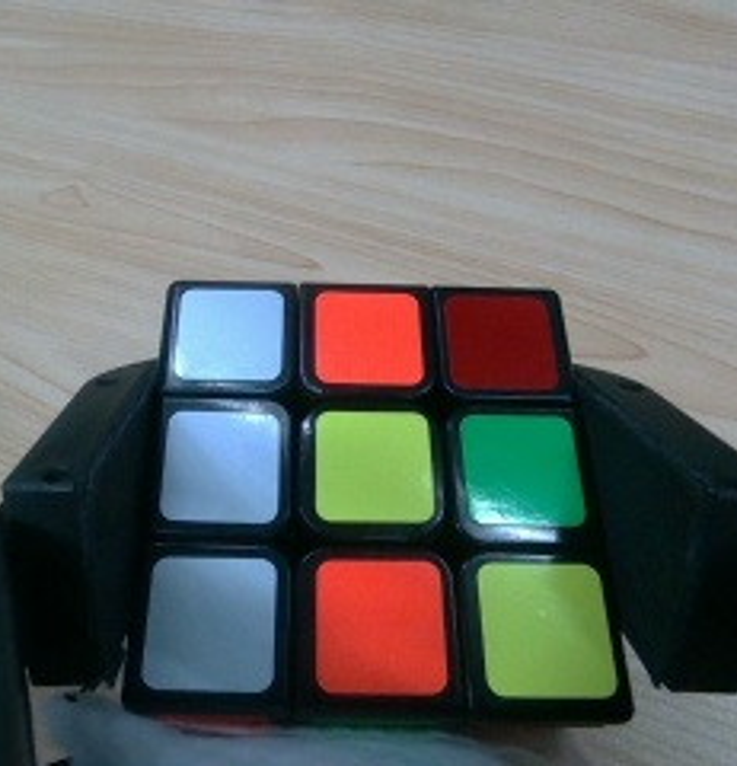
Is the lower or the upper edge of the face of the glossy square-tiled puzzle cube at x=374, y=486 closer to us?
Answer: Lower
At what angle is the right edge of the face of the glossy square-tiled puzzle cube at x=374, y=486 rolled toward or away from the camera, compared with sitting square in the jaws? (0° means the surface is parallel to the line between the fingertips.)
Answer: Toward by 1°
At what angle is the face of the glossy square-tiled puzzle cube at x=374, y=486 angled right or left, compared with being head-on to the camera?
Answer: Right by 6°
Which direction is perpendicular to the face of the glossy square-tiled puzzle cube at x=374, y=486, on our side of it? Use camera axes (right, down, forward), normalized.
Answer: [0.09, -0.45, -0.89]
